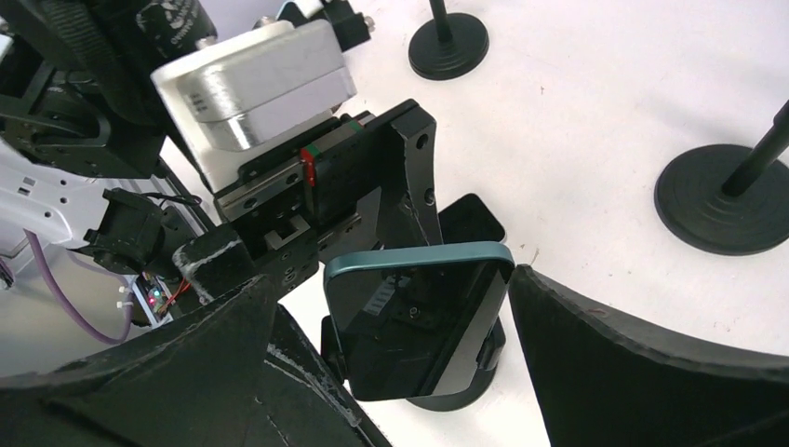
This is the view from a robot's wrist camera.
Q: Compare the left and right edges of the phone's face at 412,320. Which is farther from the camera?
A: right
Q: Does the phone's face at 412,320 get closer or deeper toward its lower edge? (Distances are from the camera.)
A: deeper
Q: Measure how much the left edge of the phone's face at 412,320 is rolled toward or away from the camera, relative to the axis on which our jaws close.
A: toward by 6°
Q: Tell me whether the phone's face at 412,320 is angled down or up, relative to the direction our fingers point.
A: up
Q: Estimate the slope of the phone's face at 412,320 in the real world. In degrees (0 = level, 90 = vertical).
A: 70°
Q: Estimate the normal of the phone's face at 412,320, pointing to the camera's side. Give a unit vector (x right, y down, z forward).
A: x=0.10, y=0.66, z=-0.74
